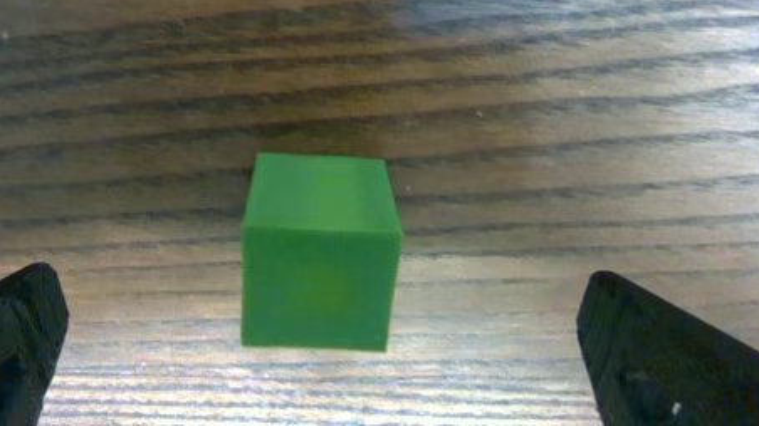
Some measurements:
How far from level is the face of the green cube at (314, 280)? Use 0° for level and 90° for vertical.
4 deg
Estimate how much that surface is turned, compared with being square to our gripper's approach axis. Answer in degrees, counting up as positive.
10
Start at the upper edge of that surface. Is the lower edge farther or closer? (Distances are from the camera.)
Farther
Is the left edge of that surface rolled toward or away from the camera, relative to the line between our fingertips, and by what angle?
Toward the camera by 1 deg
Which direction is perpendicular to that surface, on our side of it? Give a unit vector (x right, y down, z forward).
[0.11, 0.45, -0.88]
